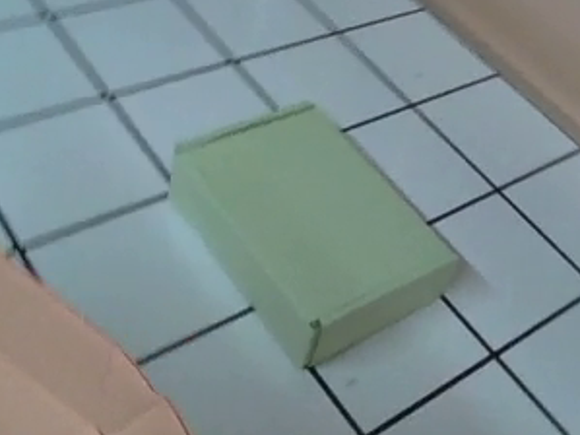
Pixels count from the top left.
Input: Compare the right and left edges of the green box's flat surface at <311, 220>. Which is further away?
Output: right
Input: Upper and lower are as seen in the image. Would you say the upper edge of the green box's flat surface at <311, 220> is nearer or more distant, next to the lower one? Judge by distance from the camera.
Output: more distant
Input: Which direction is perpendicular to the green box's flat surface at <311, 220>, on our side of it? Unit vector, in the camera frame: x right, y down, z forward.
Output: [0.13, -0.65, -0.75]
